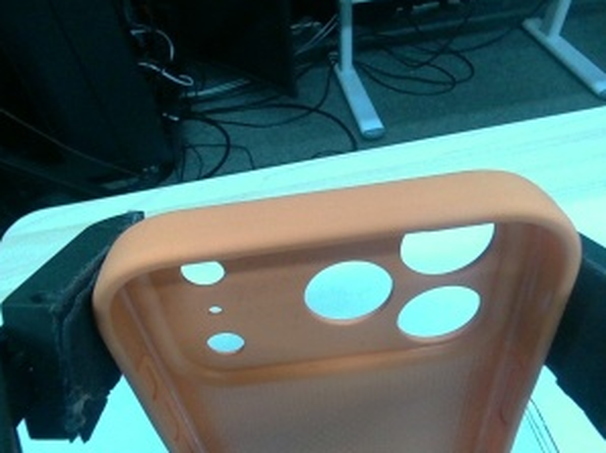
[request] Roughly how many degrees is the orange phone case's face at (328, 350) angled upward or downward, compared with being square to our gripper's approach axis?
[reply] 14° downward
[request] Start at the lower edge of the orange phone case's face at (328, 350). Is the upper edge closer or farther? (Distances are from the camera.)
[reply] closer
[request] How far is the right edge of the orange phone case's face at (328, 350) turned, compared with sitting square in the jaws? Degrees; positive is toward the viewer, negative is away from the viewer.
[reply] -2
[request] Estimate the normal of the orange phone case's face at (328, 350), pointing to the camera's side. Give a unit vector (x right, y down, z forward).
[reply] (0.07, 0.55, -0.83)
